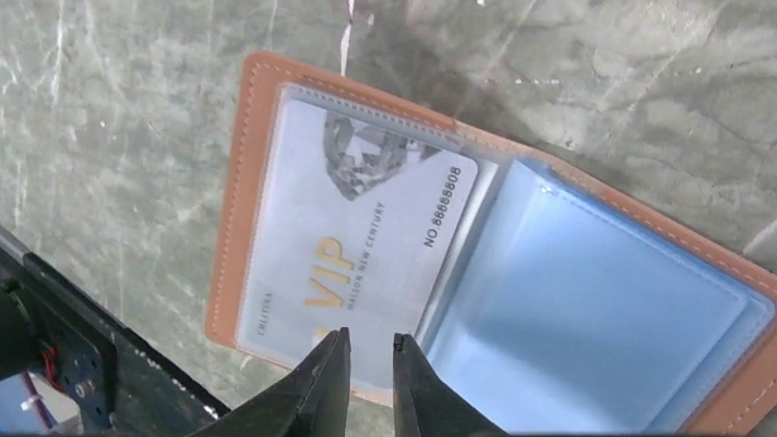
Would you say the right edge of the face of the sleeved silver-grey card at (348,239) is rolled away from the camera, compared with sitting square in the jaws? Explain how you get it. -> Normal (right, down, forward): [-0.22, 0.39, -0.89]
Line between the fingertips: [1.00, 0.00, -0.01]
Result: No
